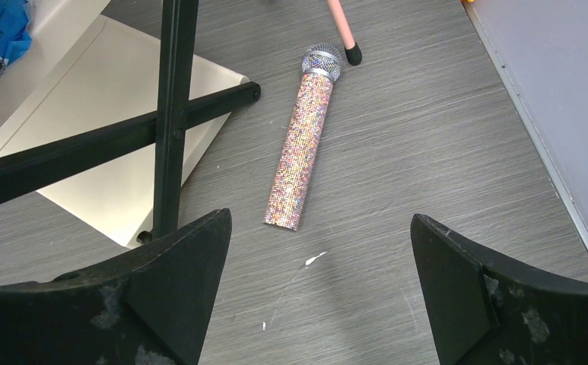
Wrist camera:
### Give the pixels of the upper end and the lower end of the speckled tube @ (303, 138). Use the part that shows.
(328, 44) and (280, 227)

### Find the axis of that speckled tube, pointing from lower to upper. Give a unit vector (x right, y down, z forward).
(0.25, -0.94, 0.24)

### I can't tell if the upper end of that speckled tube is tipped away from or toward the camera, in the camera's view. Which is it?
Away

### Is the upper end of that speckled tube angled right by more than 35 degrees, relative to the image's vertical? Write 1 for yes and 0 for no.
0

